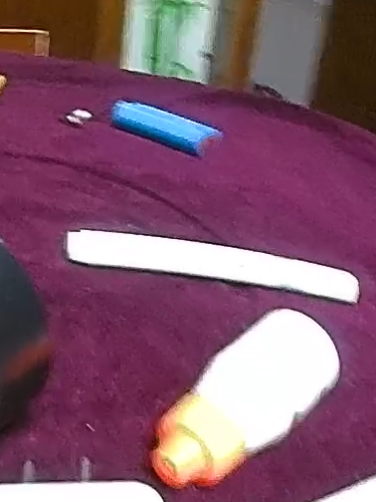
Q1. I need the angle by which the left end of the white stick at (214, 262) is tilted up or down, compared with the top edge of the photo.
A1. 10° up

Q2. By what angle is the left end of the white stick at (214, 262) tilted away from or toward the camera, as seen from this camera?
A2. 23° toward

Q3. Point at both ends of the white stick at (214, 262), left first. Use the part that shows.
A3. (66, 243) and (359, 293)

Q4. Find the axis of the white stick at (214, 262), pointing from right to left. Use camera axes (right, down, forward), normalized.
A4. [-0.94, -0.11, -0.33]

